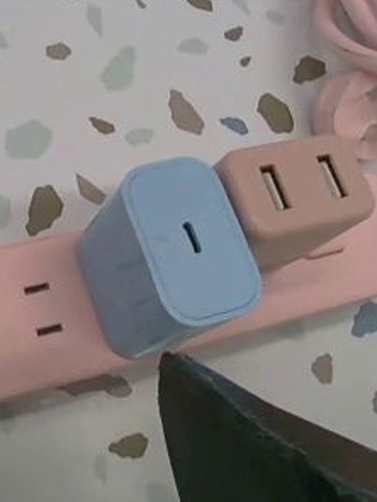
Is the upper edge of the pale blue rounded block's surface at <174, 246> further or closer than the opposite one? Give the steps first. Normal (right, down, forward): [0.38, -0.30, -0.88]
Result: further
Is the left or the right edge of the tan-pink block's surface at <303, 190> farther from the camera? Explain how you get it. Normal (right, down, forward): [0.38, -0.33, -0.86]
Result: the right edge
